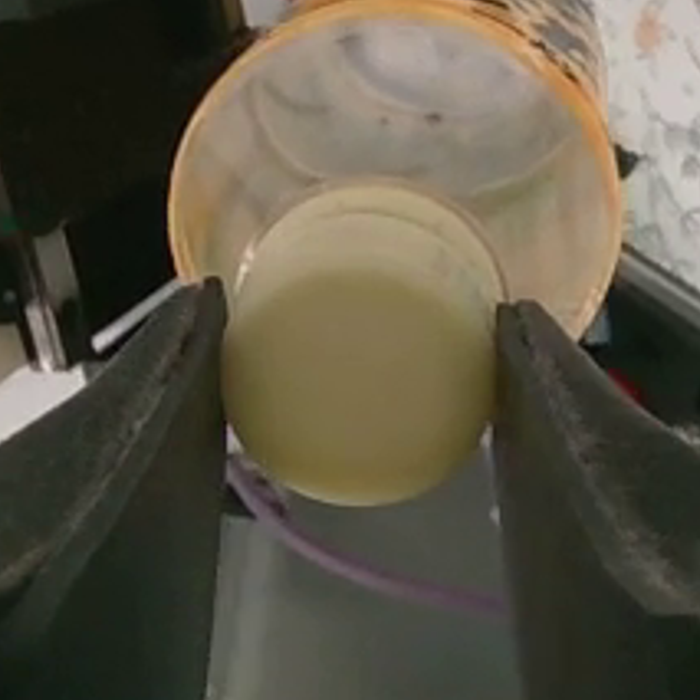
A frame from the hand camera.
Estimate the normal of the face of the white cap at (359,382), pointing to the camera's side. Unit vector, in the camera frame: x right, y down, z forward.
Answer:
(-0.10, 0.29, -0.95)
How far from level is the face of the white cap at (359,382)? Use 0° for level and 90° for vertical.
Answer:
59°.
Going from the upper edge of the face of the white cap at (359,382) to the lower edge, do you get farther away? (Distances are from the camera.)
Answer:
Yes.
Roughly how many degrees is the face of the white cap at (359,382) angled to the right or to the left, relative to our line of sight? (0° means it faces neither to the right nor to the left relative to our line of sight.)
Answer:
5° left.
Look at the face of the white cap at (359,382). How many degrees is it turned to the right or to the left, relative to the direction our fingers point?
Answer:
6° left.
